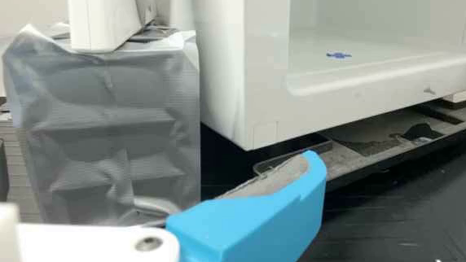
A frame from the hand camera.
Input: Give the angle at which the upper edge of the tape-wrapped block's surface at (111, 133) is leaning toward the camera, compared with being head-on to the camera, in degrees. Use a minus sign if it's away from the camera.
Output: 23
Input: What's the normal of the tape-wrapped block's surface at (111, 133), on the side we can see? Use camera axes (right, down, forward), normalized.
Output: [0.14, 0.38, -0.91]
